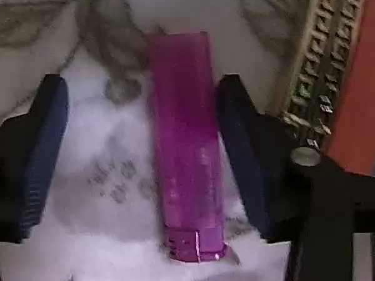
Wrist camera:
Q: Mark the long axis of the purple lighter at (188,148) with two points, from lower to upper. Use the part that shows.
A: (195,262) and (178,32)
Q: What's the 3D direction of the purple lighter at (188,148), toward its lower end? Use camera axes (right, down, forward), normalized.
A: x=0.08, y=0.97, z=0.24
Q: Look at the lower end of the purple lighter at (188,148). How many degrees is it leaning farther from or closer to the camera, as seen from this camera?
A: 16° farther from the camera
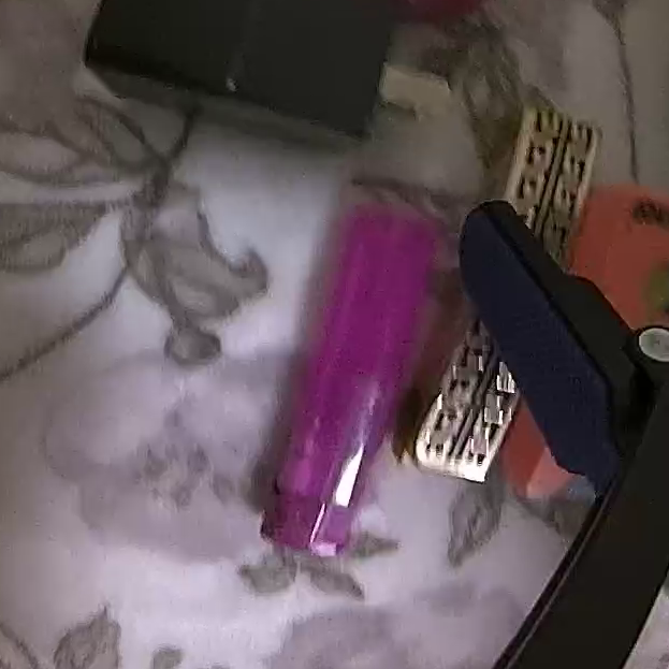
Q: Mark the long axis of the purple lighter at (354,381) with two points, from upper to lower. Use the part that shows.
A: (399,206) and (297,550)
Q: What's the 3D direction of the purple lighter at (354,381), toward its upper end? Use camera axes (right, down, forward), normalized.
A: x=0.24, y=-0.96, z=-0.15
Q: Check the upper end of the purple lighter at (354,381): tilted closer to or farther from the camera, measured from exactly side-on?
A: Closer to the camera
